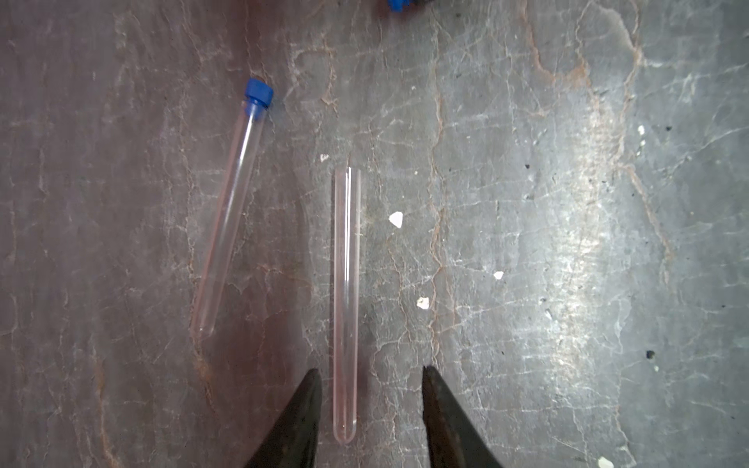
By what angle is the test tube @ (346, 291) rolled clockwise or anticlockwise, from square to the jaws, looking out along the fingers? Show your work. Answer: Ends: upper (348, 167); lower (344, 443)
Axis, lower to upper (right, down, forward): x=0.02, y=-1.00, z=-0.04
Fingers: x=-0.01, y=-0.46, z=0.89
Result: Clockwise by 1°.
